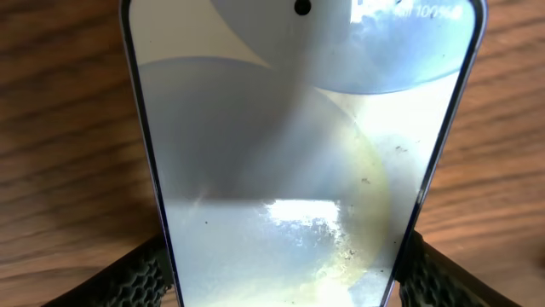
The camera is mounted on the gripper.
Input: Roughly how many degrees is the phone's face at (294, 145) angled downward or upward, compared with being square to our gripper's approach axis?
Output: 0°
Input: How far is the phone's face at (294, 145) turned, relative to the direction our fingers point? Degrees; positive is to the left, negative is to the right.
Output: -3
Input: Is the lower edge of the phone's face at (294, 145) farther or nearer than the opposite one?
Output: Farther
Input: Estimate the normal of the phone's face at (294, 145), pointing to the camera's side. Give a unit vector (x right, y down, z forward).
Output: (0.04, 0.44, -0.90)
